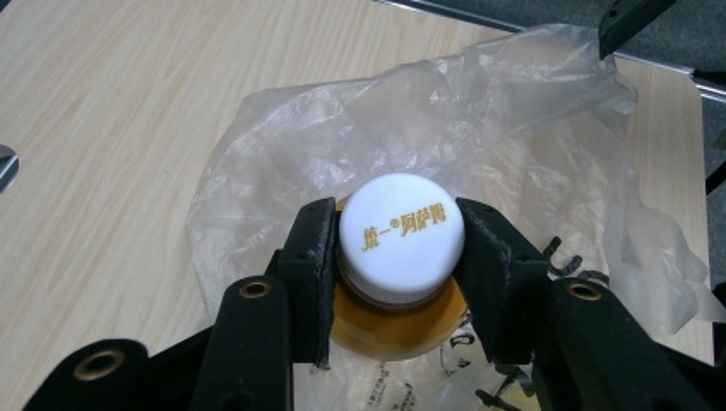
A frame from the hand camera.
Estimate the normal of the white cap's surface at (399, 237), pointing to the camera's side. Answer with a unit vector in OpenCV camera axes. x=0.01, y=-0.35, z=-0.94
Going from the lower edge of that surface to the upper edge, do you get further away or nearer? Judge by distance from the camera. Further away.
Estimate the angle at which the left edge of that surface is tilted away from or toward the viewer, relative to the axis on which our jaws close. 0°.
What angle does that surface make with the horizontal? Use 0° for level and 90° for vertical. 0°.
